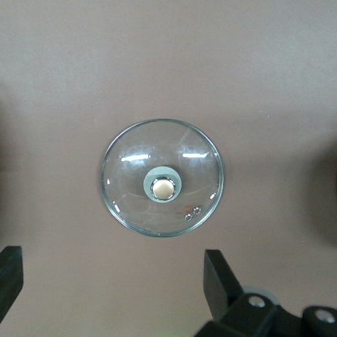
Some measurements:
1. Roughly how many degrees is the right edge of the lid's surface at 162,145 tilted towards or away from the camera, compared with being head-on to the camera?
3 degrees away from the camera.
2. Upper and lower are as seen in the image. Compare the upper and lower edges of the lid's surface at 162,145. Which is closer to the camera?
The upper edge.
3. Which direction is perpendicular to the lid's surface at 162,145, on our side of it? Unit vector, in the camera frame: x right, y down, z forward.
x=0.07, y=0.24, z=-0.97
